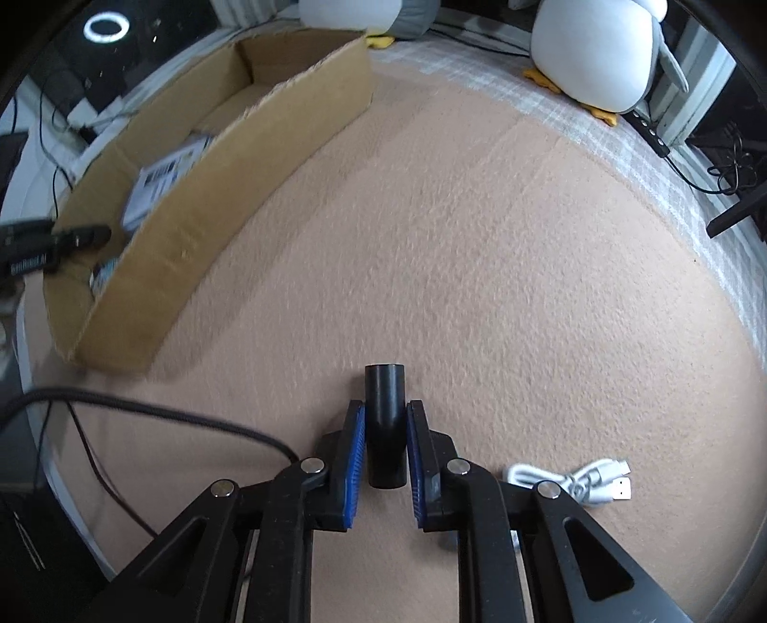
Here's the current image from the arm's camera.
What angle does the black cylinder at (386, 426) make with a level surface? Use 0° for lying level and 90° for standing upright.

7°

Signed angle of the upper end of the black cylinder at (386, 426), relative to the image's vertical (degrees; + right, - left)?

-1

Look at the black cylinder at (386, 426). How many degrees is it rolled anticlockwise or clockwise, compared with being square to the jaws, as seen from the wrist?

Anticlockwise by 2°

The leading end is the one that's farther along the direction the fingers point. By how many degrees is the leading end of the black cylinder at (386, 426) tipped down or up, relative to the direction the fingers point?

Up by 69°

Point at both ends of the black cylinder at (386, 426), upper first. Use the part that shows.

(385, 364) and (388, 489)

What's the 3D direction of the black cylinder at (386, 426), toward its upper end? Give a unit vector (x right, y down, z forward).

x=-0.02, y=-0.98, z=0.18

